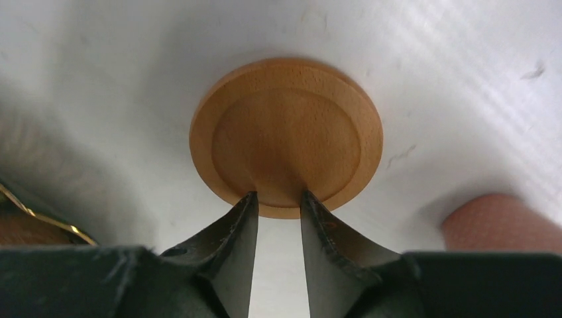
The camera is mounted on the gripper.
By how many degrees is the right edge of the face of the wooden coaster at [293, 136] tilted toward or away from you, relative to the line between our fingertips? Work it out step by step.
Normal (right, down, forward): x=-0.08, y=0.60, z=-0.80
Line between the fingertips: x=1.00, y=0.00, z=-0.01
Result: 5 degrees toward
